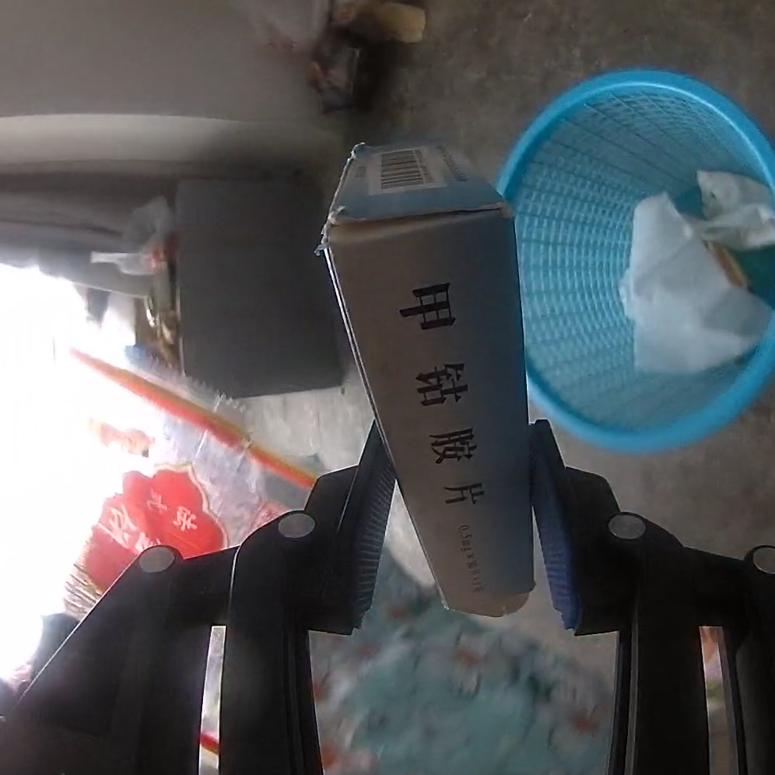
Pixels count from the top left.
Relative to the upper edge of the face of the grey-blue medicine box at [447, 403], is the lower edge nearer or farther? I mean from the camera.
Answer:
Farther
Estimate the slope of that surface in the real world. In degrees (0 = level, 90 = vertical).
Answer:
63°
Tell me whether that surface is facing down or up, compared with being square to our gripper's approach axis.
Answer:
Down
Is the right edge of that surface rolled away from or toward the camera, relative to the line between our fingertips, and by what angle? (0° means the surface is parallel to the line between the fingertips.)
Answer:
8° away
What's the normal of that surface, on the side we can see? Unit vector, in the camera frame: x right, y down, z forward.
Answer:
(0.00, 0.59, -0.81)
